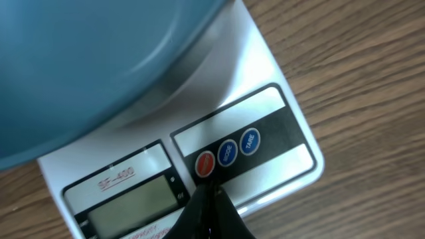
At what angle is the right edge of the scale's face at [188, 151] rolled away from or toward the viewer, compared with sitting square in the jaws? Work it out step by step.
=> Normal (right, down, forward): x=-0.03, y=0.00, z=-1.00
Line between the fingertips: x=1.00, y=0.01, z=0.00
Result: 2° toward the viewer
